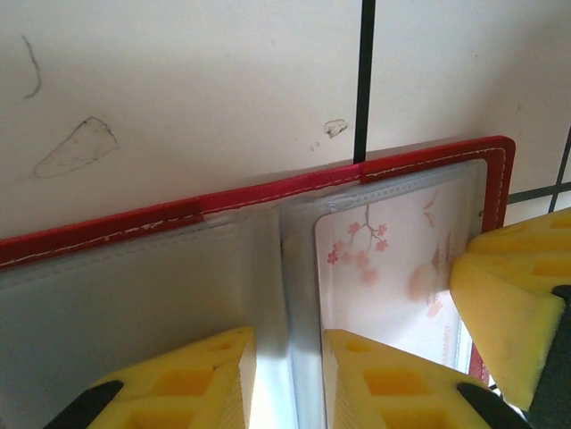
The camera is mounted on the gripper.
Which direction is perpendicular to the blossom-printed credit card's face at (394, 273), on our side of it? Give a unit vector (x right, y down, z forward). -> x=0.42, y=0.29, z=-0.86
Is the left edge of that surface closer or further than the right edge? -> Closer
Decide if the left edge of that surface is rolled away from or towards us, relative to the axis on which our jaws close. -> Towards
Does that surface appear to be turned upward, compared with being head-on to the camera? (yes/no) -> No
